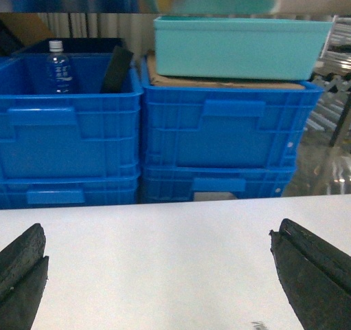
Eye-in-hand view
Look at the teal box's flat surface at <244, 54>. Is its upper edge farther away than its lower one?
no
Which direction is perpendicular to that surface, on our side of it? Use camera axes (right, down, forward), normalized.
x=0.02, y=0.53, z=-0.85
